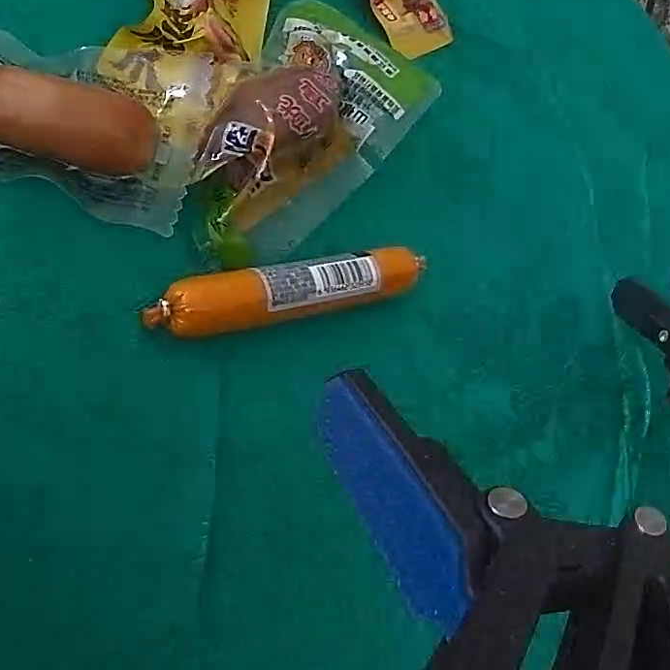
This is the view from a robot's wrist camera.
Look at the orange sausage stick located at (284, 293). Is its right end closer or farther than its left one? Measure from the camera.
farther

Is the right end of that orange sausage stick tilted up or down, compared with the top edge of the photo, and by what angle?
up by 11°

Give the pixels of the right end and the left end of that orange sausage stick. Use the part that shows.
(425, 263) and (140, 318)

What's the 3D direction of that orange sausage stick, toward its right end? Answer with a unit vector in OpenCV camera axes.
(0.79, -0.18, 0.58)

